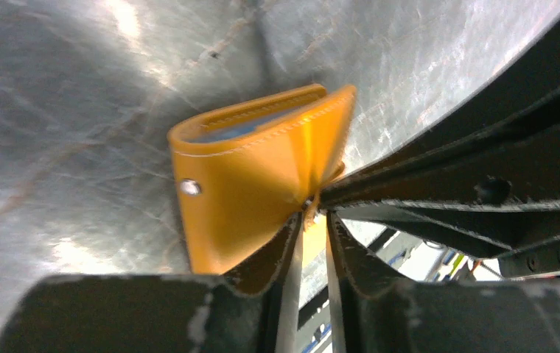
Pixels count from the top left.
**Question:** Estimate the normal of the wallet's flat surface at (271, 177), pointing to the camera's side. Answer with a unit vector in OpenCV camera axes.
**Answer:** x=0.59, y=0.50, z=-0.63

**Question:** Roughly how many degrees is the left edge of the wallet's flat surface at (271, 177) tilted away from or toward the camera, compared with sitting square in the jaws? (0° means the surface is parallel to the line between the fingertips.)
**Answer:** Toward the camera by 41 degrees.

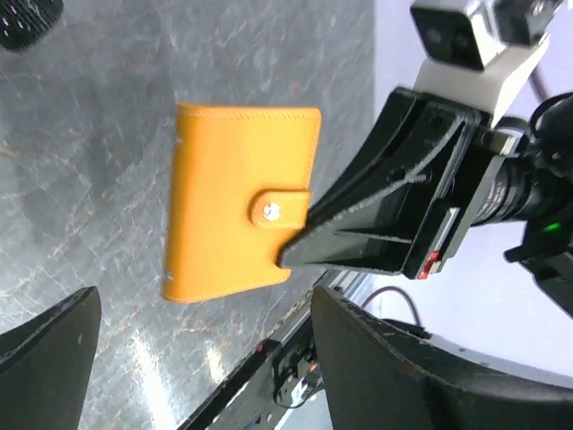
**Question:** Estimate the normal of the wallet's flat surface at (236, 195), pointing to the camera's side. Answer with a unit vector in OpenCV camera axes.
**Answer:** x=0.56, y=0.37, z=-0.75

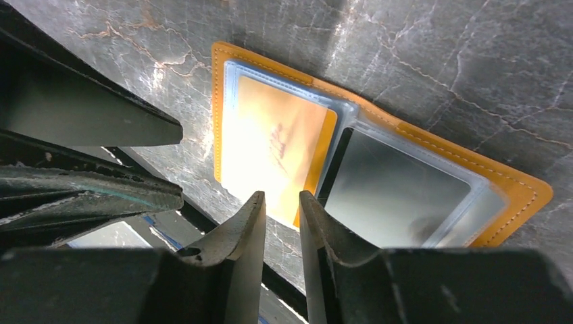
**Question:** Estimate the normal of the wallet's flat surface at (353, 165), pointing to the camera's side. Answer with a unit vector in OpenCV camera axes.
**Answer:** x=-0.55, y=0.45, z=-0.70

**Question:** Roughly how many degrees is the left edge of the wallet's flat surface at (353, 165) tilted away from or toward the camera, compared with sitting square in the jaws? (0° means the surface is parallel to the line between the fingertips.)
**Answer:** Away from the camera by 34 degrees.

